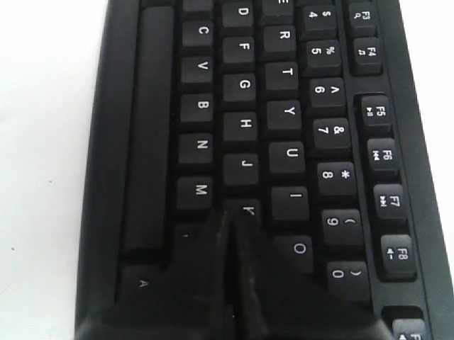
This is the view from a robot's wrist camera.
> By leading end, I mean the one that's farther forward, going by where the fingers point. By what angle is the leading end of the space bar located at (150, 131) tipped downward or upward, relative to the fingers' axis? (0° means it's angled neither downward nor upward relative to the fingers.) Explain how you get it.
Ends: upper (159, 5); lower (141, 251)
Axis, lower to upper (right, down, forward): (0.00, -0.97, 0.26)
Fingers: (-0.01, -0.39, 0.92)
Result: up by 52°
